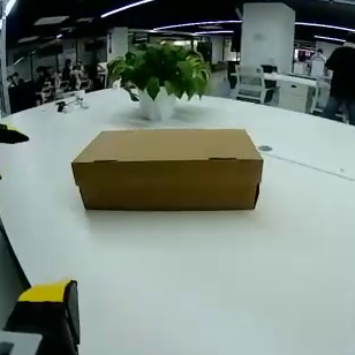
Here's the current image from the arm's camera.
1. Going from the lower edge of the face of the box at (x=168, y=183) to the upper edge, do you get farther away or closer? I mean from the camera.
closer
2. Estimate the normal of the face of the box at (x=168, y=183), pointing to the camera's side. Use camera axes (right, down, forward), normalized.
(-0.06, 0.49, -0.87)
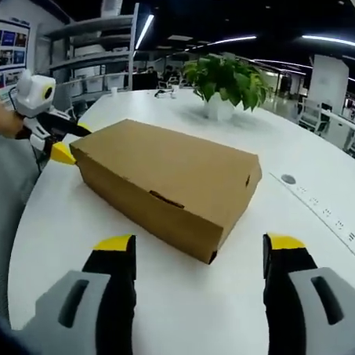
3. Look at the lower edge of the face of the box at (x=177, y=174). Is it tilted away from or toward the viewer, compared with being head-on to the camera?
toward
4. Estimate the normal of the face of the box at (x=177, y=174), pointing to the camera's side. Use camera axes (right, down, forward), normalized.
(0.00, -0.80, -0.60)
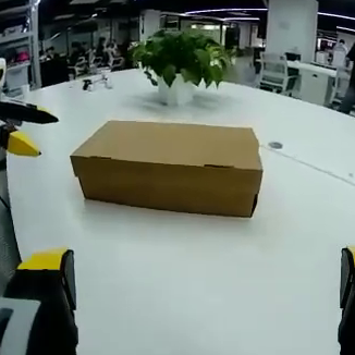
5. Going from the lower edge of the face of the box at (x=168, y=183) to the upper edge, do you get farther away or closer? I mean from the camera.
closer
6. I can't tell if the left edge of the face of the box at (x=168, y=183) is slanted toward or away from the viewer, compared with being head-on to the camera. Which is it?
away
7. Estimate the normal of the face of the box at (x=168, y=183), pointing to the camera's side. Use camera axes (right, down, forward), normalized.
(-0.19, 0.57, -0.80)
